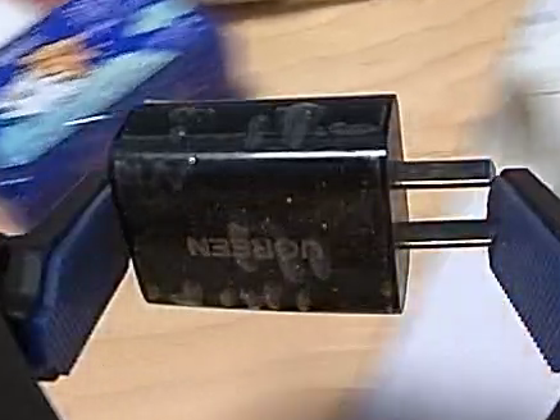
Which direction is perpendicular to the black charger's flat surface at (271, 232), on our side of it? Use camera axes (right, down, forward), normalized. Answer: x=-0.15, y=0.59, z=-0.79
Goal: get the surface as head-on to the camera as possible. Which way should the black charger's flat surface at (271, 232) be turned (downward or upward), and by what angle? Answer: Turn it upward by 38 deg.
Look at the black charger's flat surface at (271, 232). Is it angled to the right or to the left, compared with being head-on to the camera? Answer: To the left.
